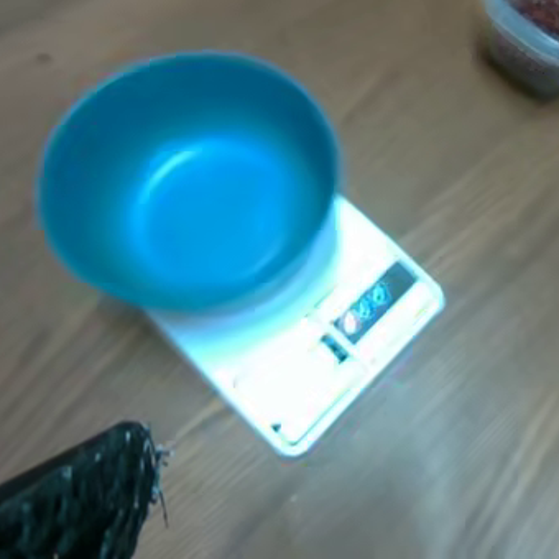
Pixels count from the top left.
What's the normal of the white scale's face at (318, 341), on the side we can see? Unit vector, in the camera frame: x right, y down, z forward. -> [-0.07, -0.26, -0.96]
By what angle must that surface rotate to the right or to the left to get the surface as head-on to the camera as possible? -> 0°
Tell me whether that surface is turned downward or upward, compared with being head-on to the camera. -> Up
